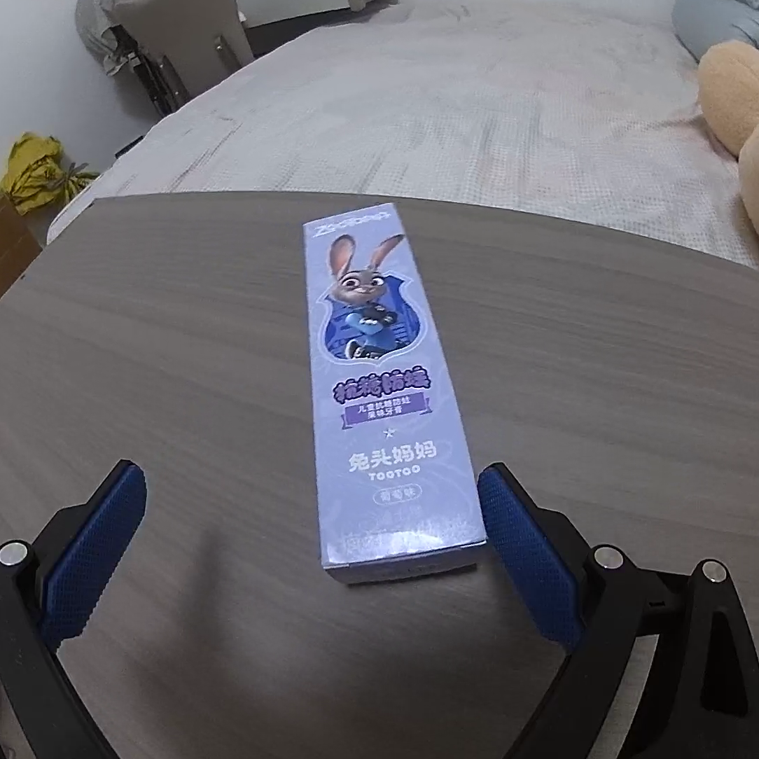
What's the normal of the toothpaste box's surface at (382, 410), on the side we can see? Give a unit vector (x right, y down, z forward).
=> (-0.15, -0.53, -0.84)
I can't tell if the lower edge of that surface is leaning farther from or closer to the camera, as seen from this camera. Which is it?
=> closer
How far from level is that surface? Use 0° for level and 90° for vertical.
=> 2 degrees
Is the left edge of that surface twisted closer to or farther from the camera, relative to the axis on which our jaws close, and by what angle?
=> farther by 17 degrees
